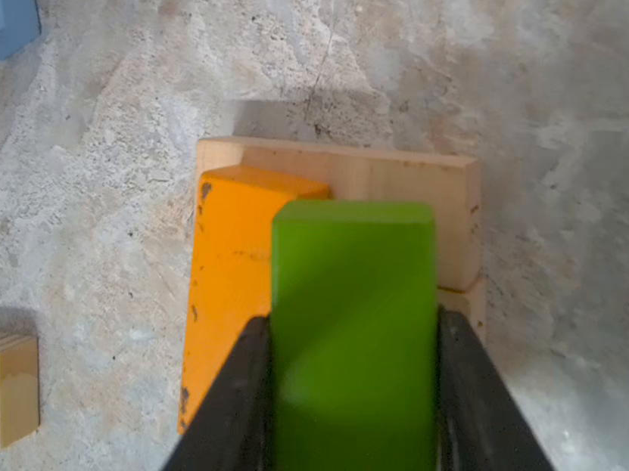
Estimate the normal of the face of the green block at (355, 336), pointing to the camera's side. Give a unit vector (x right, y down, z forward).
[-0.10, 0.17, -0.98]

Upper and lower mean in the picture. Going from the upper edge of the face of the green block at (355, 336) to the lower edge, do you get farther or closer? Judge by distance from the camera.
farther

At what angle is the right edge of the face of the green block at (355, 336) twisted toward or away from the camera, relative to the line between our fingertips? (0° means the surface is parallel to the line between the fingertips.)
2 deg toward the camera

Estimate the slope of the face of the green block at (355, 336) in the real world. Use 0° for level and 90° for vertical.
26 deg

